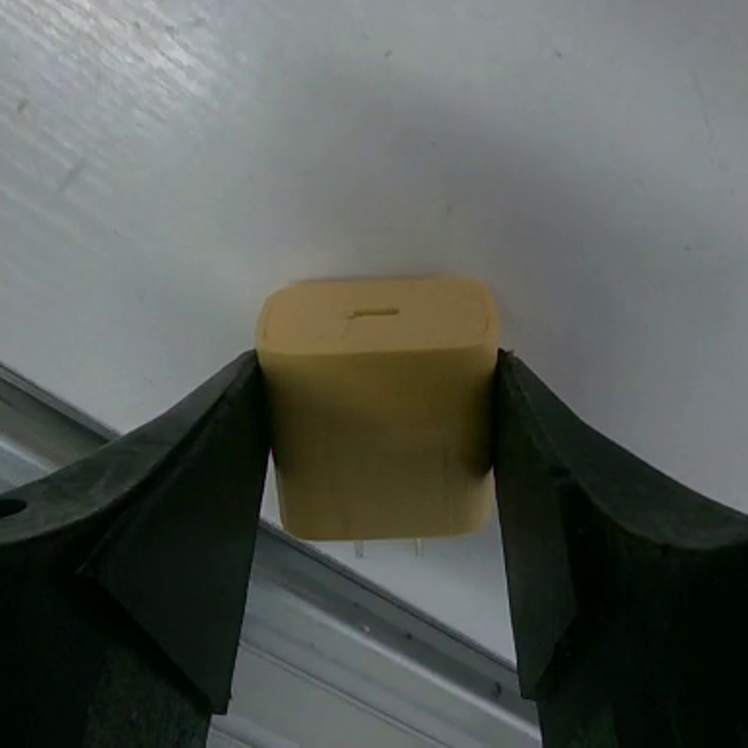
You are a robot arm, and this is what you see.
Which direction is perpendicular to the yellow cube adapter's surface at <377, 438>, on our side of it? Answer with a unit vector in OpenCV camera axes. x=-0.04, y=0.49, z=-0.87
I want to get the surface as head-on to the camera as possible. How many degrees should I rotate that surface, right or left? turn it right by 3 deg
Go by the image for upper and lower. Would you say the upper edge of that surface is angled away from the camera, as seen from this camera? no
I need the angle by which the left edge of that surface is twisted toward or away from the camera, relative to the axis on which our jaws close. toward the camera by 1 deg
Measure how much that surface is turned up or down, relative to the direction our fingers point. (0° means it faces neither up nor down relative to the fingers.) up by 28 deg
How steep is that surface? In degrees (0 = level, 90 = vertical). 3 deg
